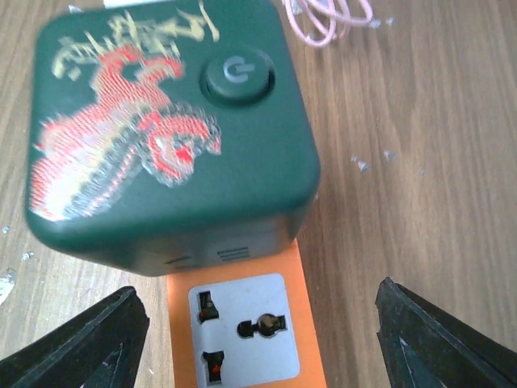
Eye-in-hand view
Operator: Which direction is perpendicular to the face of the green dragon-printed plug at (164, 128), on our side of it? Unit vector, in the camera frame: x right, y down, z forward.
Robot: x=0.00, y=-0.31, z=-0.95
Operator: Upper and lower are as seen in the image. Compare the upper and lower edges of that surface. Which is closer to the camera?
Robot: lower
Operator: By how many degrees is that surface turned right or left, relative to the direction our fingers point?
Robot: right by 1°
